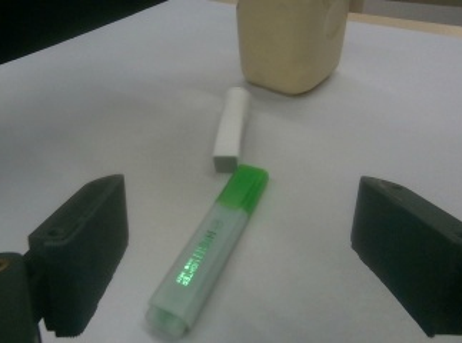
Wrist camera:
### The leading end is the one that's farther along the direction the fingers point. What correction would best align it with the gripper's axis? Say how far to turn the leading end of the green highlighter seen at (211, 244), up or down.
Turn it 27 degrees down

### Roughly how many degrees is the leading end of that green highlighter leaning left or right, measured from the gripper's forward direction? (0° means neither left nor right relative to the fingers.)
30 degrees right

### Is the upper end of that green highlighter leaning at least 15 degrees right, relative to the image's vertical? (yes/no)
Yes

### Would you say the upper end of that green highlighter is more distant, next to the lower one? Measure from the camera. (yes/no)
Yes

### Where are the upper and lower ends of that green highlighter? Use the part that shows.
(258, 166) and (159, 331)

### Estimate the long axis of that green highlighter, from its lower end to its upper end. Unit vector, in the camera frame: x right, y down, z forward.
(0.42, -0.62, 0.66)

